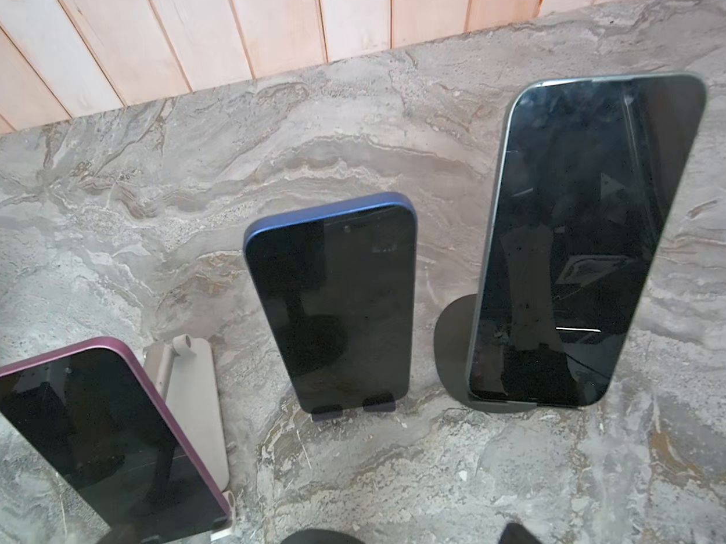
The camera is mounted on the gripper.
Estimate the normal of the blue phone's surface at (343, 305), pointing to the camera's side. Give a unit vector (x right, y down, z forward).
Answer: [0.17, 0.68, -0.71]
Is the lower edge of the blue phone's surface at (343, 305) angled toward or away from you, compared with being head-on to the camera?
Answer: Away from me.
